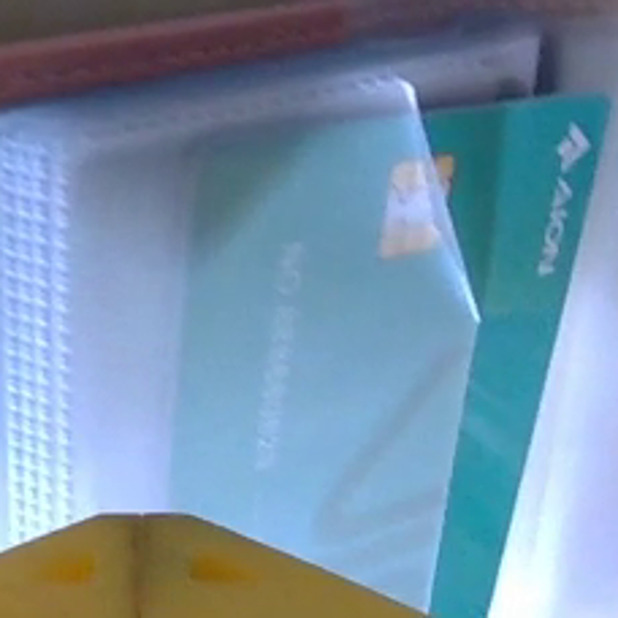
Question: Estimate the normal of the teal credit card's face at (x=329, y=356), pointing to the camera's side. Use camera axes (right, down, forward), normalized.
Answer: x=0.57, y=0.44, z=-0.69

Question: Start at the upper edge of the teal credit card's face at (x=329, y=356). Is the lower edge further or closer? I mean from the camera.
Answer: Further

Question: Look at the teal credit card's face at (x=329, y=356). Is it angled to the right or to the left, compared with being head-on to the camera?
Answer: Right

